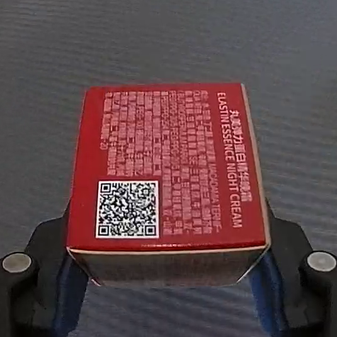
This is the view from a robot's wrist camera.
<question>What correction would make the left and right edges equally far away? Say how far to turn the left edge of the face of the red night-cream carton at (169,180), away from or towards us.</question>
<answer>turn it towards us by 2 degrees</answer>
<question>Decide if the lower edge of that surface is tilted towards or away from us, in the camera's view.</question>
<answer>towards us</answer>
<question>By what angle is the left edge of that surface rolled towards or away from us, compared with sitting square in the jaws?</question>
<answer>away from us by 3 degrees</answer>
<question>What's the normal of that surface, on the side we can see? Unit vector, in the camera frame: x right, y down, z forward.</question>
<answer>(-0.04, -0.49, -0.87)</answer>
